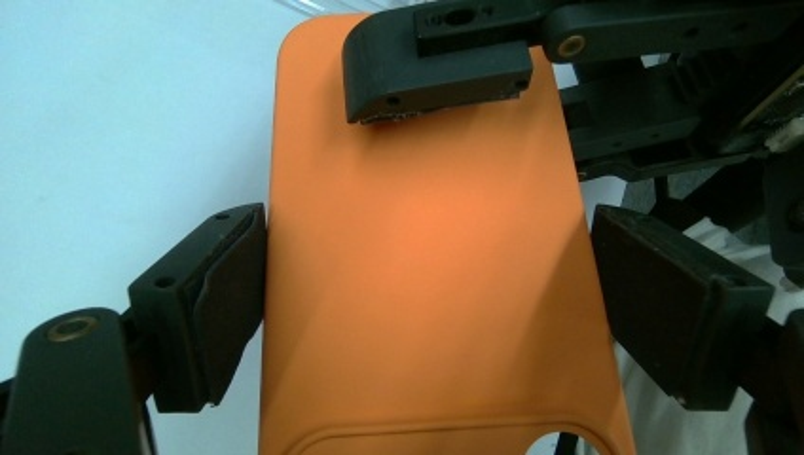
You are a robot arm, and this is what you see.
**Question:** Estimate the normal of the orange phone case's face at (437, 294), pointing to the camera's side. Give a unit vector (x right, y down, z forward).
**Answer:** (0.02, -0.32, -0.95)

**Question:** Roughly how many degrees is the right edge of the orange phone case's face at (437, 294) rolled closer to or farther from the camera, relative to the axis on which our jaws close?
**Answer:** 1° farther from the camera.

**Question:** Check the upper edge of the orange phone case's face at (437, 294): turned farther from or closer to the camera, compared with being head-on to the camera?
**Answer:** Farther from the camera.

